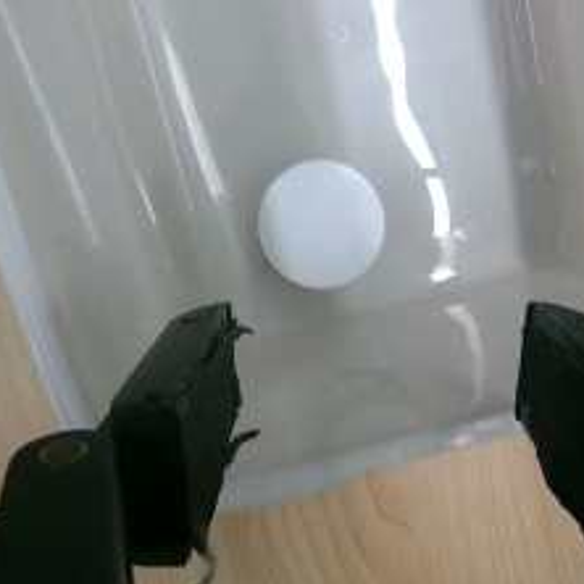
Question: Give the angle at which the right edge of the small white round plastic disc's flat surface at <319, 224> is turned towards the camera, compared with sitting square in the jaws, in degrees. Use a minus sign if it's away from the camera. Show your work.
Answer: Normal (right, down, forward): [-0.05, 0.12, -0.99]
Line between the fingertips: [1.00, 0.00, -0.07]
Result: -1

